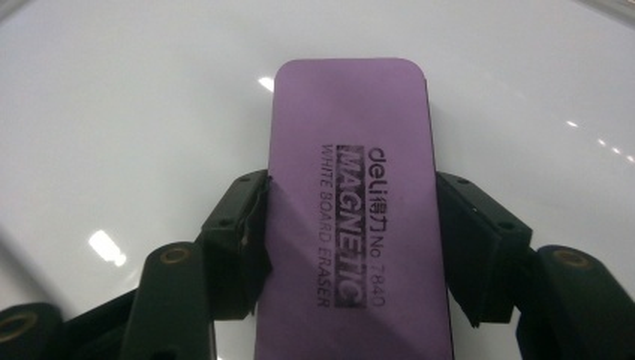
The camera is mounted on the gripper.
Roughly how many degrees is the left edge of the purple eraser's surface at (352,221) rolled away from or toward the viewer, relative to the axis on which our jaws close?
Away by 3°

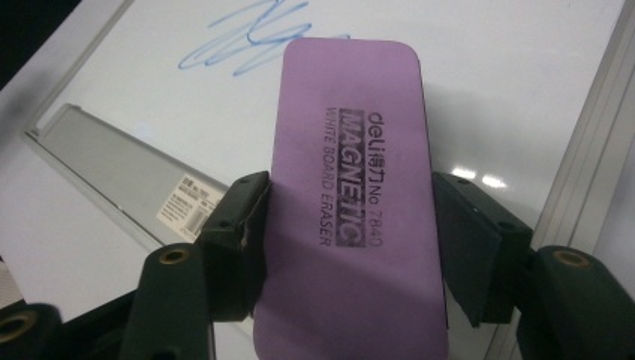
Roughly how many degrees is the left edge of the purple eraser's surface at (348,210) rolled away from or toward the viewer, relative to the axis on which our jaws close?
Away by 3°

